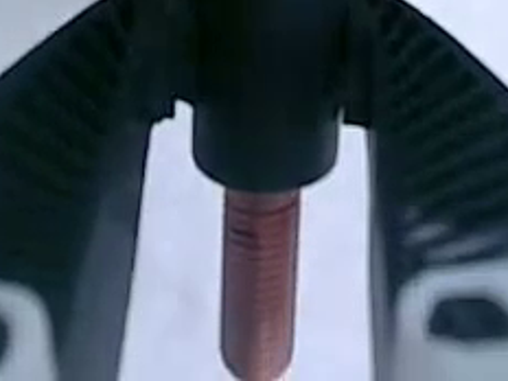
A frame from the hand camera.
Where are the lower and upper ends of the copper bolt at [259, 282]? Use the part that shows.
[259, 380] and [258, 191]

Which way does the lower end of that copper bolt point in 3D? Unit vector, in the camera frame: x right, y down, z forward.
[0.01, 0.78, 0.62]

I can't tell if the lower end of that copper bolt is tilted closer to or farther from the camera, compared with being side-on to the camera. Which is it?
farther

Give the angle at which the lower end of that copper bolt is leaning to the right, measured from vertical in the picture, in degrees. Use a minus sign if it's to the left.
0

